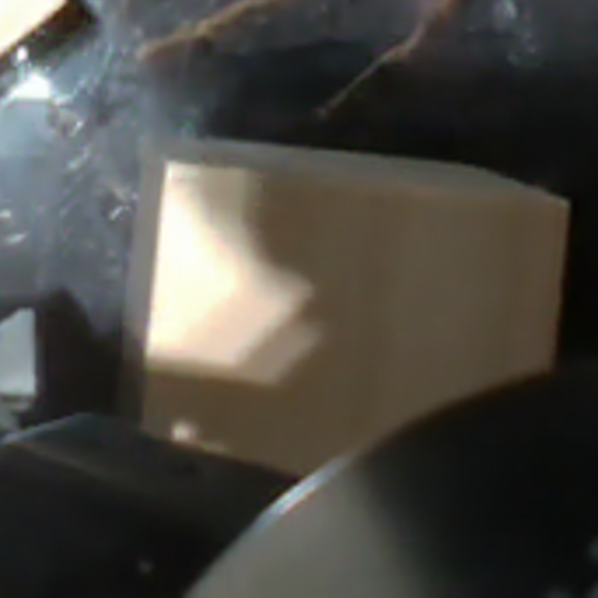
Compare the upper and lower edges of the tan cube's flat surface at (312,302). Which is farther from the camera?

lower

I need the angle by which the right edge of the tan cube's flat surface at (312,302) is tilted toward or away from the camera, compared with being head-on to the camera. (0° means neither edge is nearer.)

8° away

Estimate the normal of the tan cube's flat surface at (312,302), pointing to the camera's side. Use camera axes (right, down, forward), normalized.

[0.12, 0.18, -0.98]

